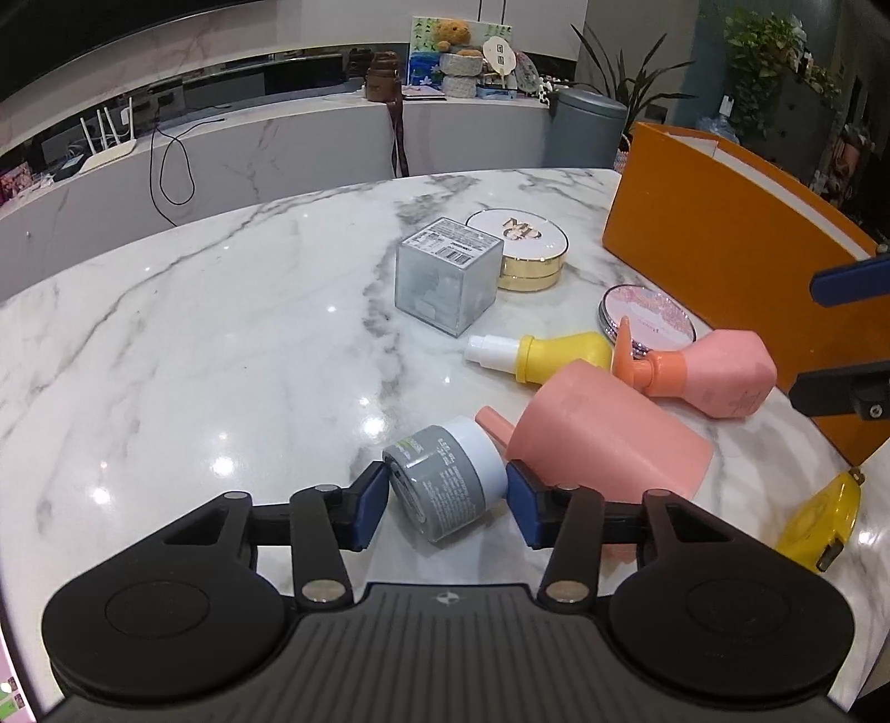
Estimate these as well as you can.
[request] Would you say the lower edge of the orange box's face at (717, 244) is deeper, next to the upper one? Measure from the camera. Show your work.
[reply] Normal (right, down, forward): x=-0.80, y=0.38, z=-0.45
Result: yes
